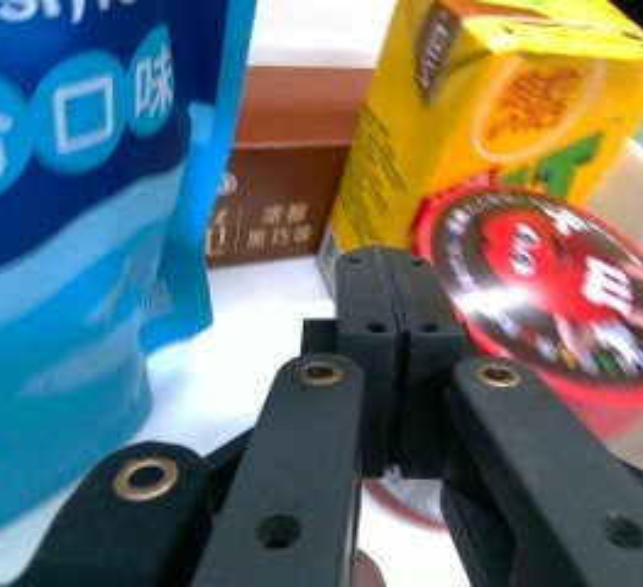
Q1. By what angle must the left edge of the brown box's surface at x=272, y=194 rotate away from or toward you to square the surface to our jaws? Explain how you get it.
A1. Normal (right, down, forward): x=0.35, y=0.74, z=-0.57
Line between the fingertips: x=1.00, y=0.00, z=-0.04
Result: Turn it away from me by 22°.

